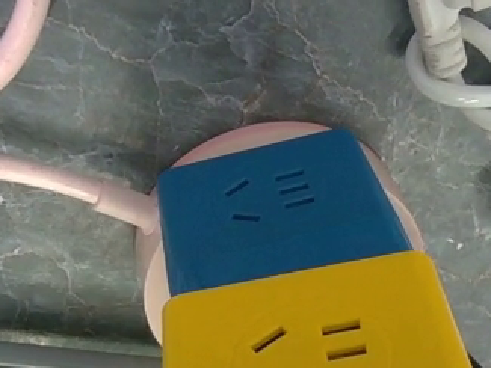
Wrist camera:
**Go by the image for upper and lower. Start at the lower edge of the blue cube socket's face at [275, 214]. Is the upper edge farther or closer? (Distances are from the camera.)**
Farther.

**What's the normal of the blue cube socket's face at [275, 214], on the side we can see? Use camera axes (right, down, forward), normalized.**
x=-0.17, y=-0.78, z=-0.60

